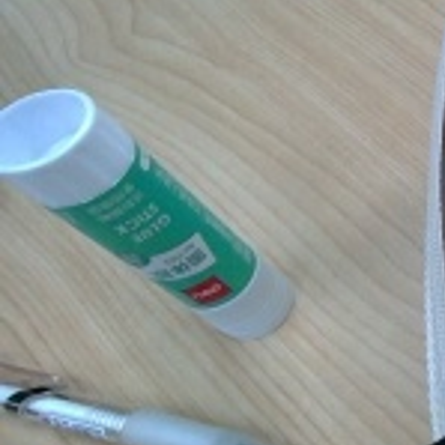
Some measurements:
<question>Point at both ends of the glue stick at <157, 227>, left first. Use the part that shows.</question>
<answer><7, 107> and <277, 325></answer>
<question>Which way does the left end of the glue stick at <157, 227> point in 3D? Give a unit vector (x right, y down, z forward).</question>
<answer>(-0.50, -0.55, -0.67)</answer>
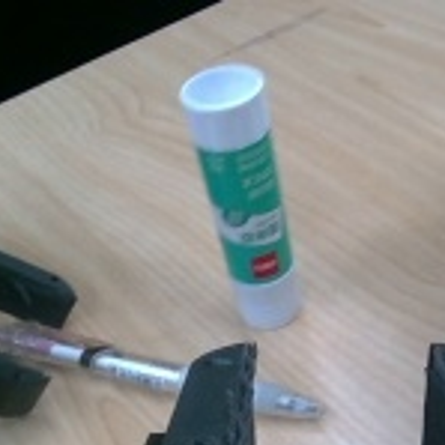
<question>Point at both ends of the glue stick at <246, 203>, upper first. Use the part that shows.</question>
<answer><215, 66> and <274, 328></answer>
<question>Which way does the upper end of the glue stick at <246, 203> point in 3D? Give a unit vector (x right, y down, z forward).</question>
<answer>(-0.20, -0.77, -0.60)</answer>
